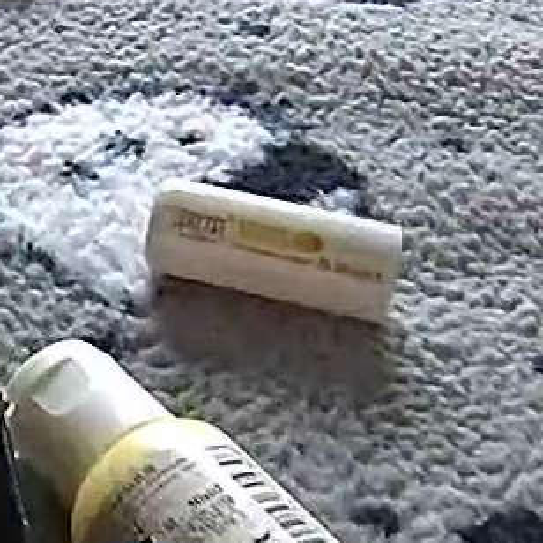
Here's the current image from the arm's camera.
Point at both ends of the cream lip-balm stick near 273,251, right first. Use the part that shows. 399,278 and 146,224
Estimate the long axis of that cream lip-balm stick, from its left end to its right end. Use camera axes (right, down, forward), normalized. [0.98, 0.20, 0.05]
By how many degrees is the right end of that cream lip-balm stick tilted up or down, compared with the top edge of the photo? 12 degrees down
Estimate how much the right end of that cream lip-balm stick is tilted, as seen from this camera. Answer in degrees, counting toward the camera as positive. -3
